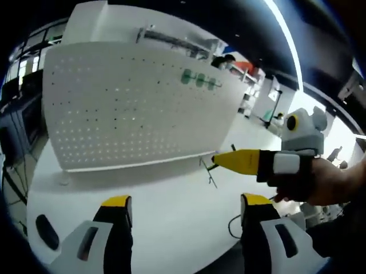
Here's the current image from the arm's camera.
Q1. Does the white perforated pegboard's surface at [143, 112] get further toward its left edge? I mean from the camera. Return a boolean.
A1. false

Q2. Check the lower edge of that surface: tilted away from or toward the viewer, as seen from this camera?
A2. away

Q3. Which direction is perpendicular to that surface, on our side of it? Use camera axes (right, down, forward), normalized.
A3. [0.49, 0.54, -0.69]

